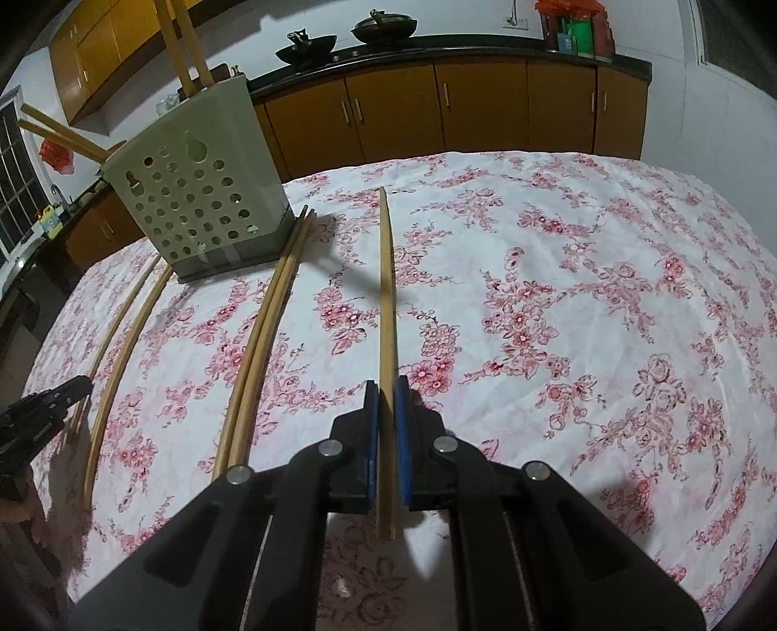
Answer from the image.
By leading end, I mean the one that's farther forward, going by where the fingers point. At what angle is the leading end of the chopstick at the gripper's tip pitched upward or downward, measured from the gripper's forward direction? upward by 34 deg
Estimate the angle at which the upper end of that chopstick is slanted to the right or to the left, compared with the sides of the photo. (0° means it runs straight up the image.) 0 deg
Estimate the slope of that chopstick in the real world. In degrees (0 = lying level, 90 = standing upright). 1 deg
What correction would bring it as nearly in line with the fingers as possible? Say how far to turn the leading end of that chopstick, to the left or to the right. 0 deg
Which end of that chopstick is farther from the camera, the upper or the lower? the upper end
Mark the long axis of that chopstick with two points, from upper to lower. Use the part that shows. <385, 187> and <388, 540>
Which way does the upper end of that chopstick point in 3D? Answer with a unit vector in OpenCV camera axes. (-0.01, -0.75, 0.66)
